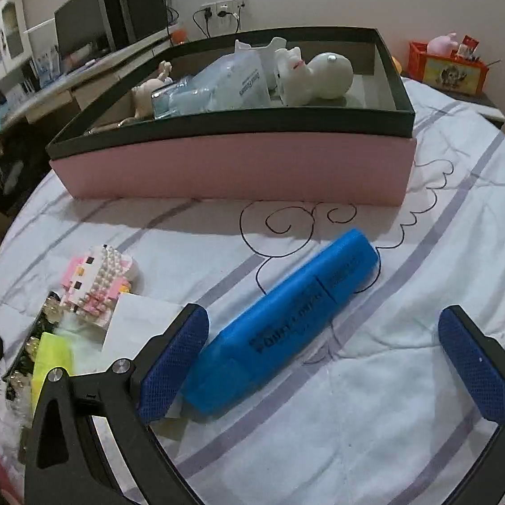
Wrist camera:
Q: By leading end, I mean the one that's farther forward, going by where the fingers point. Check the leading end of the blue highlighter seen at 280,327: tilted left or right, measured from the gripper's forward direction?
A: right
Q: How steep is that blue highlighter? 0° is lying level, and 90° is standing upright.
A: 1°
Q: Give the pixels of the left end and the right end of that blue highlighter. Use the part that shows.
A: 186,405 and 371,243
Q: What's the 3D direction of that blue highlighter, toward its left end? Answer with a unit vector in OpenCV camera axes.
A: (-0.78, 0.61, -0.17)
